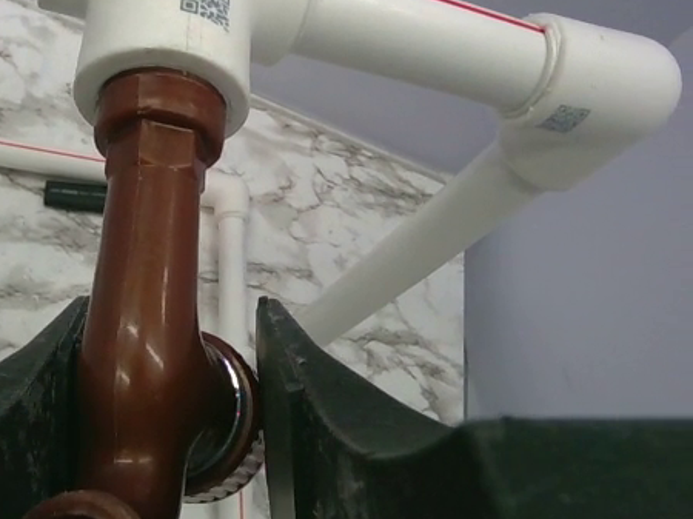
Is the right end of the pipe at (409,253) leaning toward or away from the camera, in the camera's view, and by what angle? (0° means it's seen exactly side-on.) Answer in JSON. {"direction": "toward", "degrees": 51}
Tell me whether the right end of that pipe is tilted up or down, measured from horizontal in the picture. up
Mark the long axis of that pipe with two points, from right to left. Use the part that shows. (519,166) and (308,333)
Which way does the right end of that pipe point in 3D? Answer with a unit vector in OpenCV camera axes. (0.44, -0.42, -0.79)
